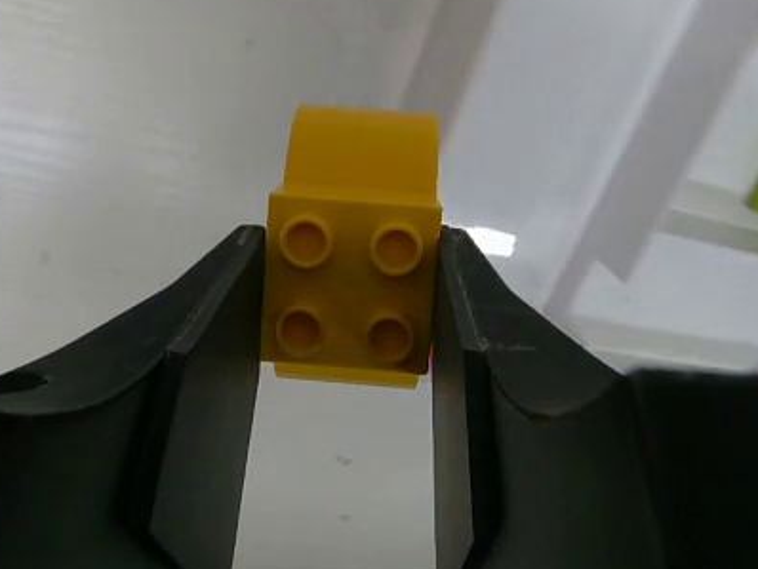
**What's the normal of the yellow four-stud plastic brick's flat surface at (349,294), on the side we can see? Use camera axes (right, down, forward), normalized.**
(-0.01, 0.20, -0.98)

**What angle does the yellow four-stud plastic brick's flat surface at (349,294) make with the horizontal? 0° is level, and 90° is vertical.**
28°.

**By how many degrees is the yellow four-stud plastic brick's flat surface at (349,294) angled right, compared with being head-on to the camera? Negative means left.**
-3

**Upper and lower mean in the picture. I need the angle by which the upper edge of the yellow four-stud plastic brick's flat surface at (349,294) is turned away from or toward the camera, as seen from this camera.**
Toward by 12°.

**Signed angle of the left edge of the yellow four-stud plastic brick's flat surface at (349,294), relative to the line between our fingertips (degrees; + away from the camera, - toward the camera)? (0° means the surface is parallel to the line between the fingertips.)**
1

